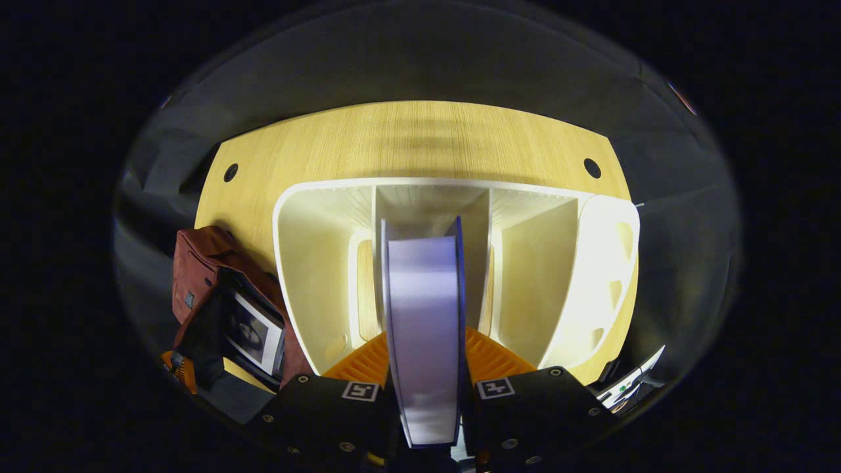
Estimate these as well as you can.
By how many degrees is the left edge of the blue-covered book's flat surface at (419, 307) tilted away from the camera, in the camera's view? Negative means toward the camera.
-2
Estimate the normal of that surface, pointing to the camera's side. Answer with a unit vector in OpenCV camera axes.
(0.03, -0.17, -0.98)
